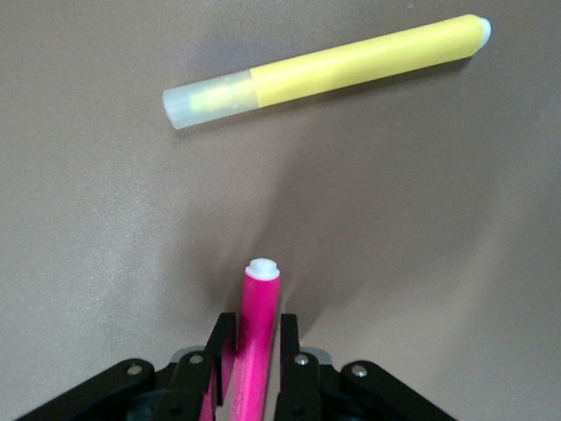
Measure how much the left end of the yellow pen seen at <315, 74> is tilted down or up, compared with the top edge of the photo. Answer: down by 13 deg
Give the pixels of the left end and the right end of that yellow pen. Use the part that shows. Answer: <165, 110> and <490, 33>
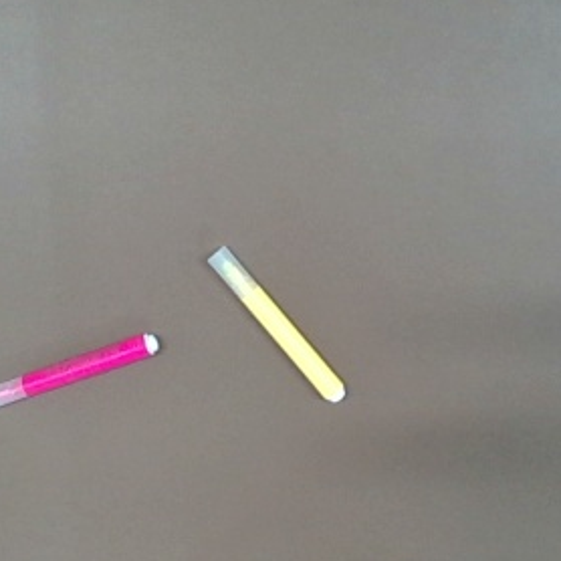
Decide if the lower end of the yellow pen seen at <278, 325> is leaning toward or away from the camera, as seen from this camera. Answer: away
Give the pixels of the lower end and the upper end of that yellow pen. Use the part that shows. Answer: <342, 398> and <214, 252>
